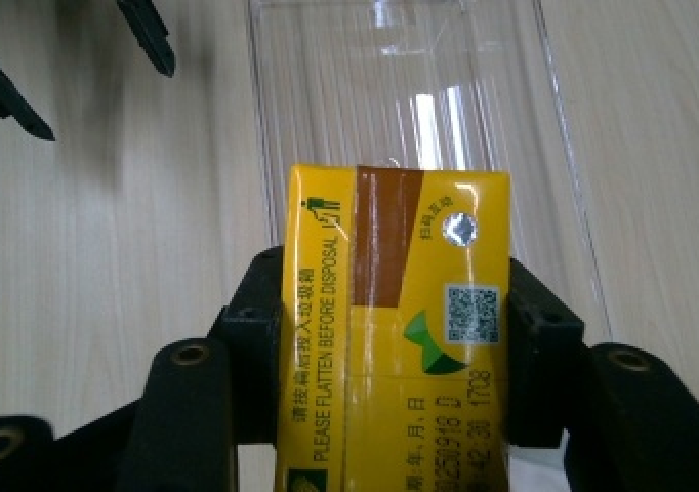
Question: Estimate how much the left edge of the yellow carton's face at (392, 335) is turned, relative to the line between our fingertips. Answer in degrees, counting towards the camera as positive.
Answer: -1

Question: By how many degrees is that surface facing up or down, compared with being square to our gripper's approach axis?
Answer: Up by 24°.

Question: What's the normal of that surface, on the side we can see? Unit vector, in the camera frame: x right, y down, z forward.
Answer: [0.02, -0.11, -0.99]

